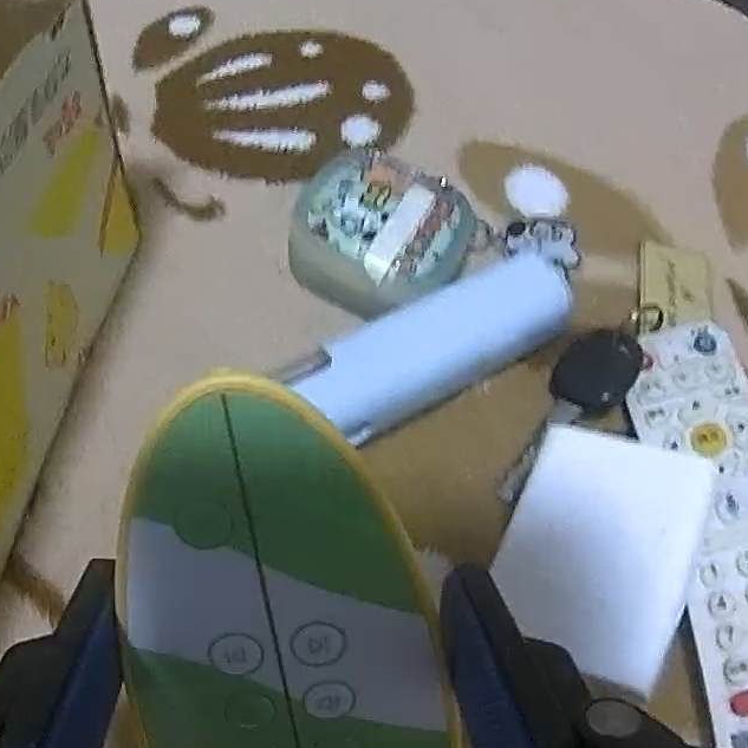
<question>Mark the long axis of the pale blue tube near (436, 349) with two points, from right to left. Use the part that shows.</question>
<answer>(565, 276) and (305, 422)</answer>
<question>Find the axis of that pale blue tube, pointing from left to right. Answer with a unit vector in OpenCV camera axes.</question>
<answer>x=0.82, y=-0.45, z=0.36</answer>
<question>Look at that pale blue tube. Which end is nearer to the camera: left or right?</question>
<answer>The left end.</answer>
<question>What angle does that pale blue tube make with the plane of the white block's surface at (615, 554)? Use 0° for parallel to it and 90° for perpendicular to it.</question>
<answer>18°.</answer>
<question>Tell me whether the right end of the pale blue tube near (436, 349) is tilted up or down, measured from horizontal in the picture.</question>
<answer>Up.</answer>
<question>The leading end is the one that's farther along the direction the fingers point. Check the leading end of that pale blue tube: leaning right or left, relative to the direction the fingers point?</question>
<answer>Right.</answer>
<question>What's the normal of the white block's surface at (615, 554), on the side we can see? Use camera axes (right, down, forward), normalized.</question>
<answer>x=-0.28, y=-0.49, z=-0.83</answer>
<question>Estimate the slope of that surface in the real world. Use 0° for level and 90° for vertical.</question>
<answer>17°.</answer>
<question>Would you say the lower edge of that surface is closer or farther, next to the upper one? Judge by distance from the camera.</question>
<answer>Closer.</answer>
